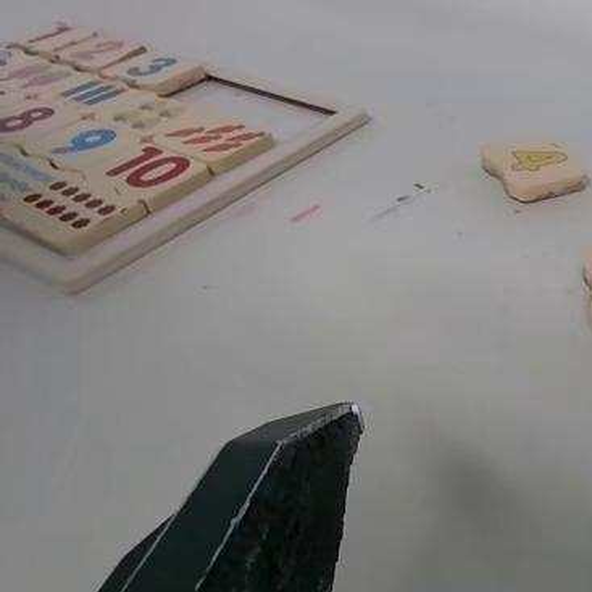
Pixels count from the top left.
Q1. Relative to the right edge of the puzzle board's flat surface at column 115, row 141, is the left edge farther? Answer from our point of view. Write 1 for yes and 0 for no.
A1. 1

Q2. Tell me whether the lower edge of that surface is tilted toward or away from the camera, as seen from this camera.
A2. Toward

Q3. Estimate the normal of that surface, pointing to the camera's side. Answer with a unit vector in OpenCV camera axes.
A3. (-0.23, -0.77, -0.60)

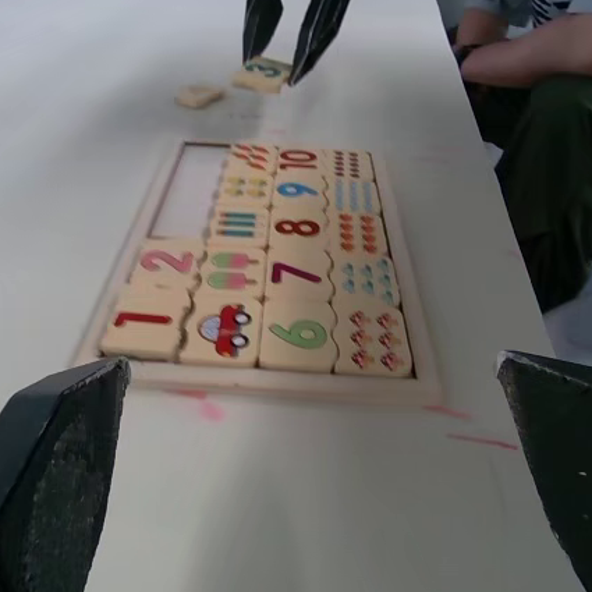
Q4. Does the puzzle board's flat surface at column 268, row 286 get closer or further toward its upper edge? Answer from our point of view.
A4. Further

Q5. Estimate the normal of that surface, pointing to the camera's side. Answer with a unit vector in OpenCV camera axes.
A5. (0.08, -0.78, -0.63)

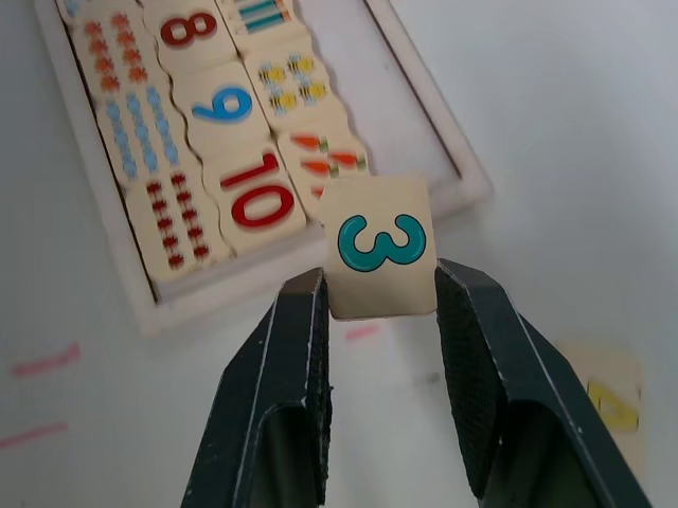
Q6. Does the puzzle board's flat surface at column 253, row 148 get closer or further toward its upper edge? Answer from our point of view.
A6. Further

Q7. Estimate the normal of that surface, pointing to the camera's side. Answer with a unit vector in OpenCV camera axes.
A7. (0.05, -0.21, -0.98)

